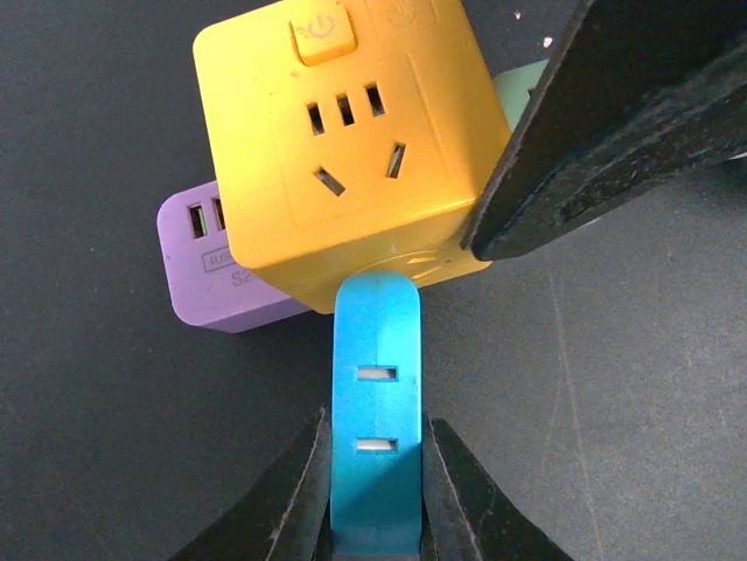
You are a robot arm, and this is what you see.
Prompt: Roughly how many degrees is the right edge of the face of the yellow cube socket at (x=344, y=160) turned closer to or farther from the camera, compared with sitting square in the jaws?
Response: closer to the camera by 6°

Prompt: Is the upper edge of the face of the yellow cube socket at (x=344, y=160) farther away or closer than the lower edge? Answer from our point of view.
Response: farther away

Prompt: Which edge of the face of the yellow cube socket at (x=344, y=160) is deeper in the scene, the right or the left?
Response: the left edge

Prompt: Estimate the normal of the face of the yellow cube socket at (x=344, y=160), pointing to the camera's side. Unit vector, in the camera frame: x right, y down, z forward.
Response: x=-0.13, y=-0.21, z=-0.97

